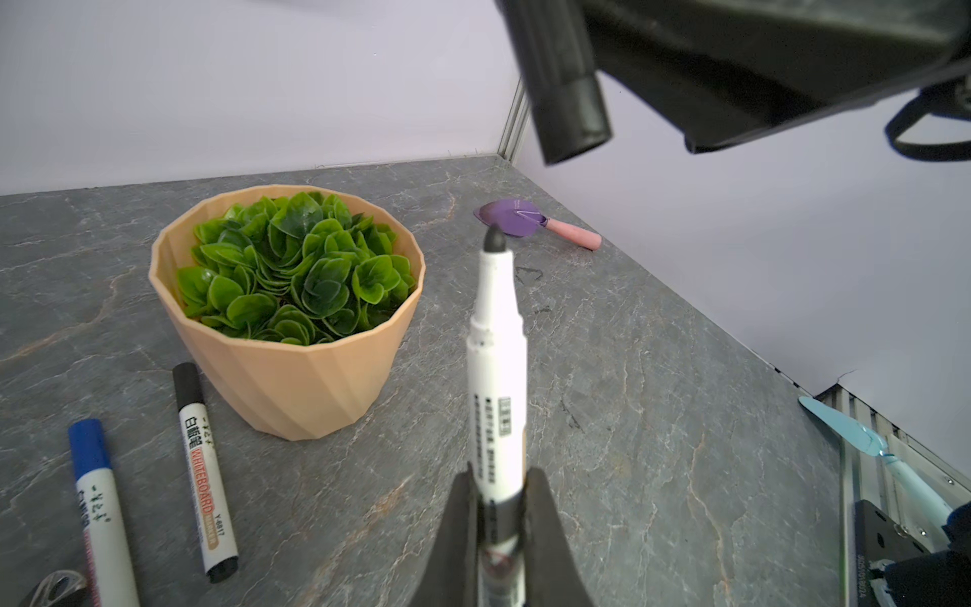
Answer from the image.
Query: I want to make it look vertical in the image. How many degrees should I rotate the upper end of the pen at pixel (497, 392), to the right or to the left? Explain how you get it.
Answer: Ends: upper (493, 225); lower (502, 606)
Result: turn it to the right by 1 deg
